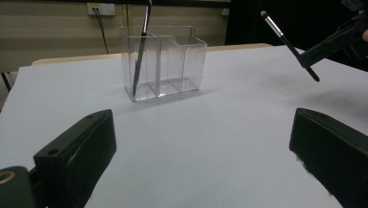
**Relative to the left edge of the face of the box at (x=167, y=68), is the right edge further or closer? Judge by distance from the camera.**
Further

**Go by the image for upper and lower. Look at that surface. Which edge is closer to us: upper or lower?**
Upper

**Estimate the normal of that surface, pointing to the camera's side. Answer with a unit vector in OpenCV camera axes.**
(0.49, 0.52, -0.70)

